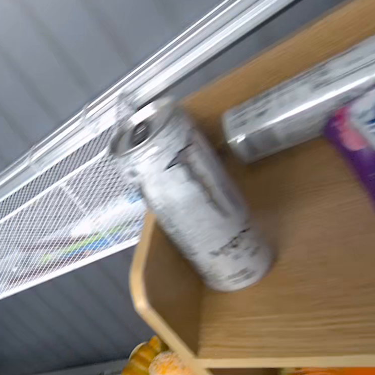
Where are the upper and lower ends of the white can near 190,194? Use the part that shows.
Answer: 135,112 and 250,285
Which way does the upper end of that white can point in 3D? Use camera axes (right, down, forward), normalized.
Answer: x=-0.48, y=-0.73, z=-0.48
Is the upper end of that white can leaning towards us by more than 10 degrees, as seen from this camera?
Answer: Yes
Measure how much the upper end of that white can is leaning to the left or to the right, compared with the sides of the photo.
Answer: 34 degrees to the left
